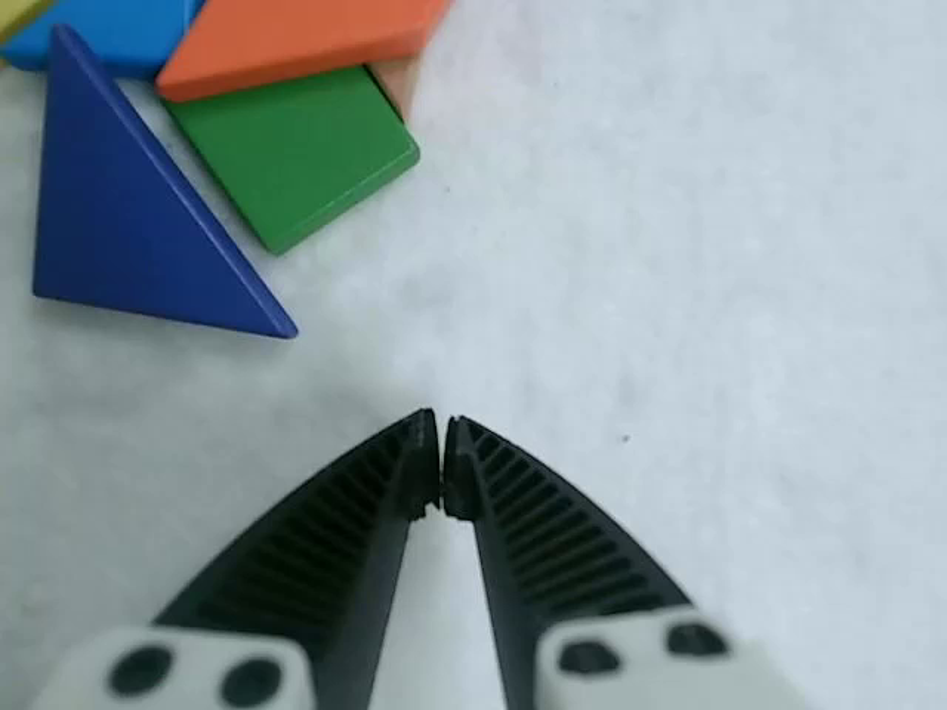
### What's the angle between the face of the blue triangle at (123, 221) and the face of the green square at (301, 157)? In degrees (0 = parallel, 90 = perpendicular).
3 deg

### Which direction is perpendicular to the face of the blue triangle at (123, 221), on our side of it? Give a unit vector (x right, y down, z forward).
x=0.01, y=-0.04, z=-1.00

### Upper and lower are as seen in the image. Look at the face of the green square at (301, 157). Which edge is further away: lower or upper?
Upper

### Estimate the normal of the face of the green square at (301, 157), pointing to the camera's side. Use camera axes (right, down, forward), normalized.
x=0.04, y=-0.09, z=-1.00

